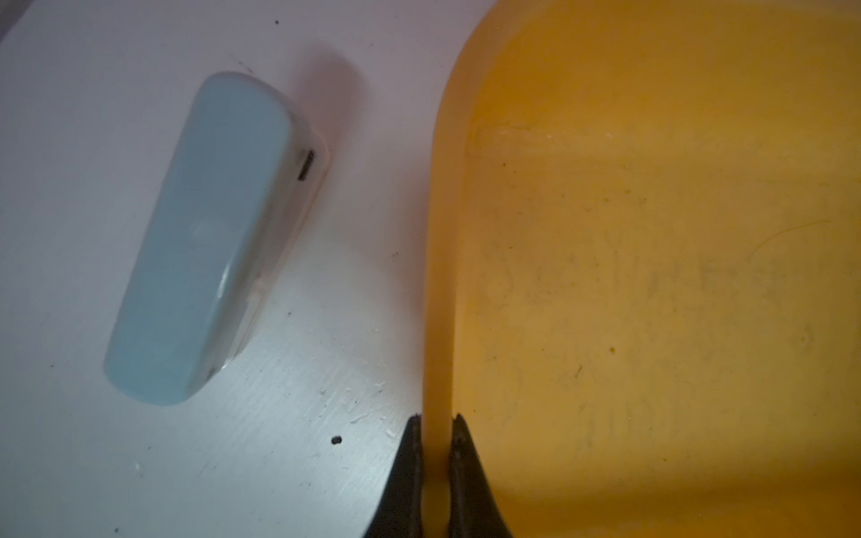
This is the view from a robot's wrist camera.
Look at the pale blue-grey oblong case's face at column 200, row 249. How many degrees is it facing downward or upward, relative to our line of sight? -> down by 13°
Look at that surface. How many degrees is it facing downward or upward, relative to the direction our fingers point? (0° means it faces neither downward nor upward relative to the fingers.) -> up by 13°
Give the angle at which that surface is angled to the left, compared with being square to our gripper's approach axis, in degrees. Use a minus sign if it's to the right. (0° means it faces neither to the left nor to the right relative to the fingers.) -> -8
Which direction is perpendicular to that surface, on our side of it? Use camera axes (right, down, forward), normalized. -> (0.14, 0.25, -0.96)
